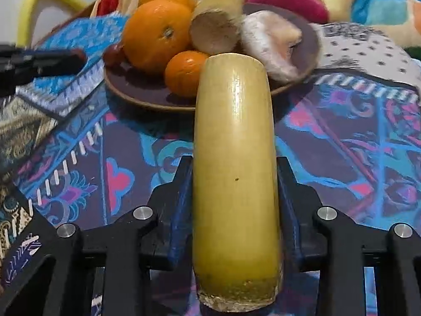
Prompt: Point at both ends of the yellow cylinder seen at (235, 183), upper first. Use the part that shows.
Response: (234, 53) and (235, 312)

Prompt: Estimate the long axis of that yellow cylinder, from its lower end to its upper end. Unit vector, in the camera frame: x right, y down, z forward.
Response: [0.03, -0.94, 0.33]

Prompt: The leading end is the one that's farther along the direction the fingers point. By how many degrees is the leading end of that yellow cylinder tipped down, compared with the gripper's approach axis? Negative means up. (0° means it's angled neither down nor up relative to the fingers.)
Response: -44

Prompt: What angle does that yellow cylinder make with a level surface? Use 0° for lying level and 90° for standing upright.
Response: 17 degrees

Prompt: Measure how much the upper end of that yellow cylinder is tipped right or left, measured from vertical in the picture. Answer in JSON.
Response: {"direction": "none", "degrees": 0}

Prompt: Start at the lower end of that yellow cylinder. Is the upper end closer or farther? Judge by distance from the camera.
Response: farther

